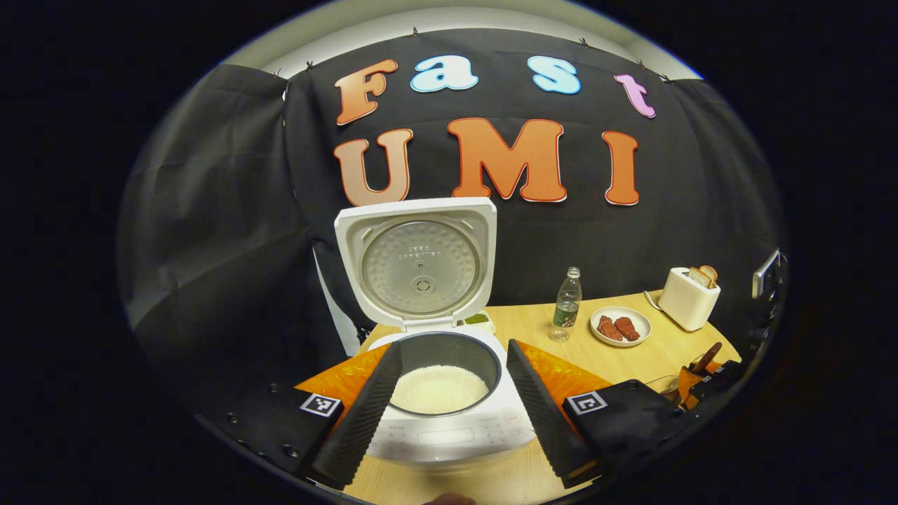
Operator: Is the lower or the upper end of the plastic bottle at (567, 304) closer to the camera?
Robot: upper
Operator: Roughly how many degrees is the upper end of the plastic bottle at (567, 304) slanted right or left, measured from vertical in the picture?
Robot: 15° right
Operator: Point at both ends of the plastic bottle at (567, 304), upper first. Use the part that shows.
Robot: (575, 267) and (556, 341)
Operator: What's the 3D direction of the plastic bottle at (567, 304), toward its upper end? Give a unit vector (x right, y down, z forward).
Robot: (0.02, -0.98, -0.22)
